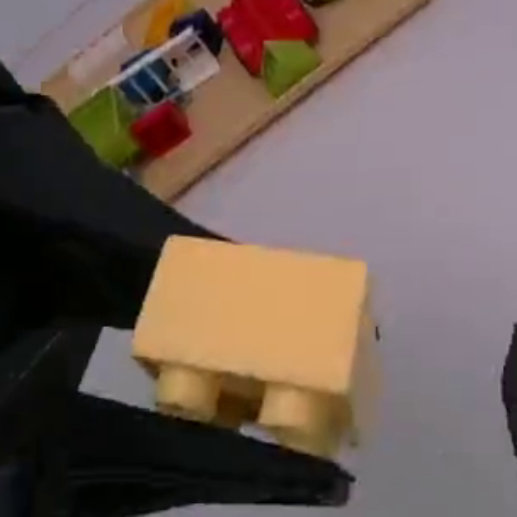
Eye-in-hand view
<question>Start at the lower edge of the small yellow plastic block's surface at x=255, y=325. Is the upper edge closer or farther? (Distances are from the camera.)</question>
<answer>Farther.</answer>
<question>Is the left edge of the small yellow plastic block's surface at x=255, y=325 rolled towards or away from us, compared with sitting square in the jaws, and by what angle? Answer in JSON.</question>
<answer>{"direction": "away", "degrees": 6}</answer>
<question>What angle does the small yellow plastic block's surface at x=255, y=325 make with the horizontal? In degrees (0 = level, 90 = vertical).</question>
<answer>22°.</answer>
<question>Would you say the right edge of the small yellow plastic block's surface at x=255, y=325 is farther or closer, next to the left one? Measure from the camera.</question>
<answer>Closer.</answer>
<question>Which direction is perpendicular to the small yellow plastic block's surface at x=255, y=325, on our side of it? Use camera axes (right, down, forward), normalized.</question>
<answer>x=-0.15, y=-0.43, z=-0.89</answer>
